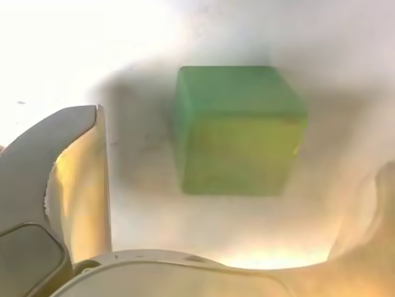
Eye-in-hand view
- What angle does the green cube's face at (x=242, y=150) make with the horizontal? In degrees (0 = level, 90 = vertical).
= 2°.
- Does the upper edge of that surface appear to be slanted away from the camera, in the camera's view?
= No.
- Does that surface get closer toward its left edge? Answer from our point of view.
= Yes.
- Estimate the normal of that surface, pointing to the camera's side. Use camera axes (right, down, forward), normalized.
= (0.15, 0.55, -0.82)
